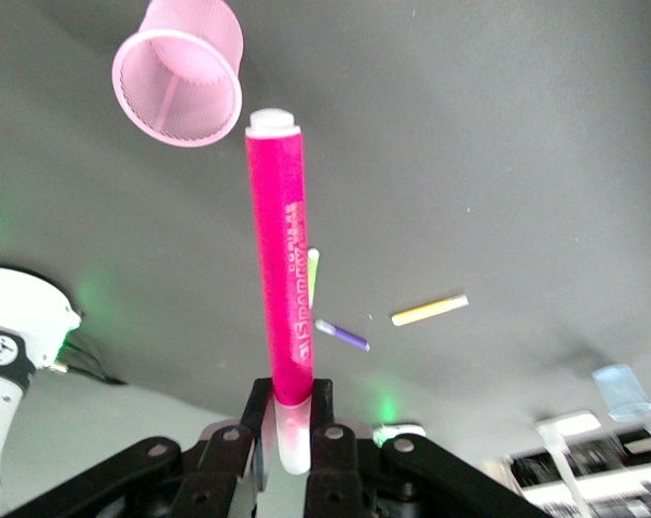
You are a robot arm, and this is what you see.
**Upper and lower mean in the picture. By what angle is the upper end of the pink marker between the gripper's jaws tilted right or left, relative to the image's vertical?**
4 degrees left

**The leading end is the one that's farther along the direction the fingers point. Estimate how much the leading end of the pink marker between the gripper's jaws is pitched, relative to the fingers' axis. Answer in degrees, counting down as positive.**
66

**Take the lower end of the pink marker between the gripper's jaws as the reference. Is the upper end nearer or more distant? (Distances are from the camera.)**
Nearer

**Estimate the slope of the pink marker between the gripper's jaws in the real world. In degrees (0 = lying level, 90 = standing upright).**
21 degrees

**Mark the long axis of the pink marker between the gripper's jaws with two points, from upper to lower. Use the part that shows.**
271,109 and 299,473

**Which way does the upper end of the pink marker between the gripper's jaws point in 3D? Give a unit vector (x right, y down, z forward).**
x=-0.02, y=-0.88, z=-0.47

